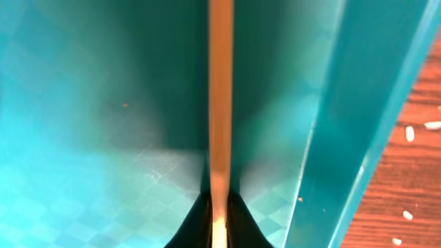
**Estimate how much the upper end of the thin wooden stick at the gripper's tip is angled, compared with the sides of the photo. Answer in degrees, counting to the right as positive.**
1

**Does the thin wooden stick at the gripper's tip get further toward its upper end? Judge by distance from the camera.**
No.

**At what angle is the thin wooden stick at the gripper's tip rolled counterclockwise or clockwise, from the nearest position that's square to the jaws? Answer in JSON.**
{"direction": "none", "degrees": 0}

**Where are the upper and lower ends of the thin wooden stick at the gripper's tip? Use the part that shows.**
<222, 0> and <219, 247>

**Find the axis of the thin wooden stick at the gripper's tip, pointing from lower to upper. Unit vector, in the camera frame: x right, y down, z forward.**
x=0.01, y=-0.90, z=-0.43

